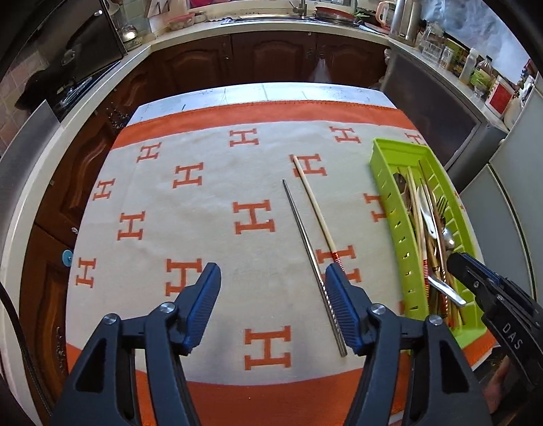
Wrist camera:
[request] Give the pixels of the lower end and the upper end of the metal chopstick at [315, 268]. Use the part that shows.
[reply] [344, 356] and [282, 179]
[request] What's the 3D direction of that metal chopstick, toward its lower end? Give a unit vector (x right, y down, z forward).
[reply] (0.26, 0.84, -0.47)
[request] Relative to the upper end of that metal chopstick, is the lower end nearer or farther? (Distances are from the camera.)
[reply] Nearer.
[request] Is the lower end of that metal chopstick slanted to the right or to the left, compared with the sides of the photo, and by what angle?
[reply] Right by 19°.
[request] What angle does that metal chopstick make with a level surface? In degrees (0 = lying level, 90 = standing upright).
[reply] 1°.
